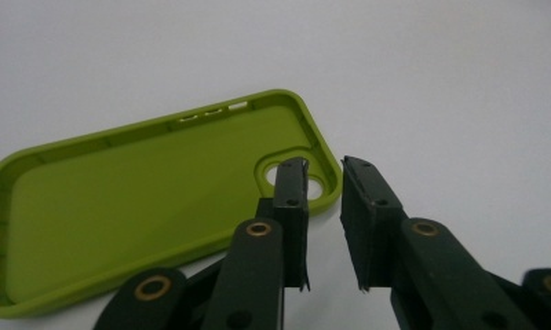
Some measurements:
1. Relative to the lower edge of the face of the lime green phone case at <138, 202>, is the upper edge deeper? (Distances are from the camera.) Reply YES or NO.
YES
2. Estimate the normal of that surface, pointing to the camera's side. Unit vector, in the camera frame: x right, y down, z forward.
[0.03, -0.53, -0.85]
